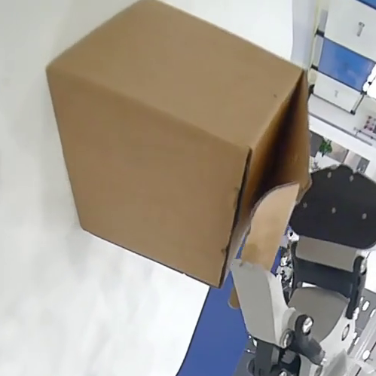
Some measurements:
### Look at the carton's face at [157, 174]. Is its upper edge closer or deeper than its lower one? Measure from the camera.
Closer

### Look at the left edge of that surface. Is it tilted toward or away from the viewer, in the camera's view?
Away

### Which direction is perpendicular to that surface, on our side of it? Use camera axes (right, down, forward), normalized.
x=-0.42, y=0.51, z=-0.75

